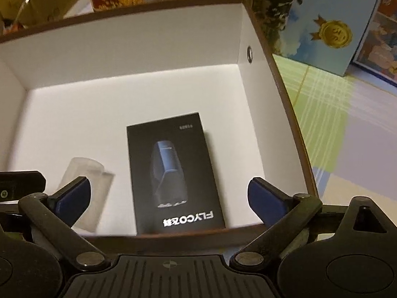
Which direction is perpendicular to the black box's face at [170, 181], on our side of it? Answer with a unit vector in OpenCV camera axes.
x=-0.03, y=-0.45, z=-0.89
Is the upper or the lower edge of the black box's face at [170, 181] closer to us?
lower
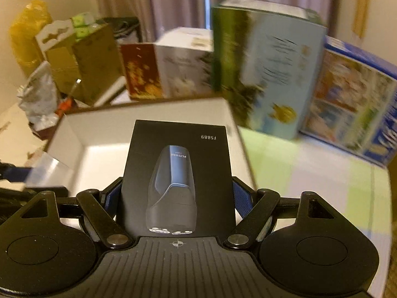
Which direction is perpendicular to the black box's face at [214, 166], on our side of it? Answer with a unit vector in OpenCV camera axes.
x=0.12, y=-0.59, z=-0.80
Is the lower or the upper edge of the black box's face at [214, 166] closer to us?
lower
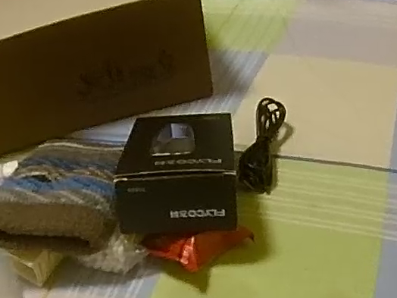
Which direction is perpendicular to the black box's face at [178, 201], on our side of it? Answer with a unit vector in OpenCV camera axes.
x=-0.01, y=0.37, z=-0.93
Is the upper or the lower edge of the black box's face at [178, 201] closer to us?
upper
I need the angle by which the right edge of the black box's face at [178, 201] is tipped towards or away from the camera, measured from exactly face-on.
2° towards
